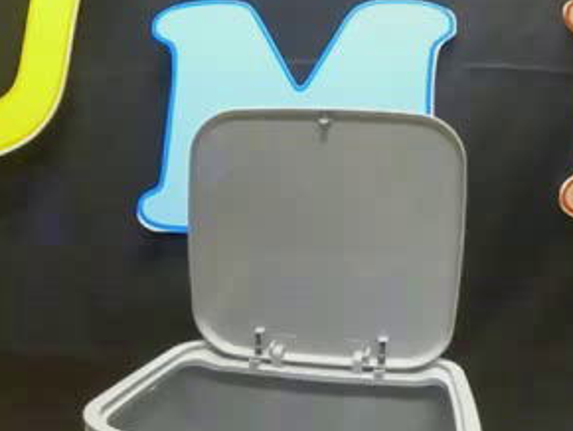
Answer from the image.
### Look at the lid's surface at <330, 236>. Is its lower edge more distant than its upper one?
Yes.

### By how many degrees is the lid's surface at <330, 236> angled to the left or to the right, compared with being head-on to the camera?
To the left by 7 degrees.

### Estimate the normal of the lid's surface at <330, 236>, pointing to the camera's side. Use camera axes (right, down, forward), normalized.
x=-0.18, y=0.19, z=-0.96

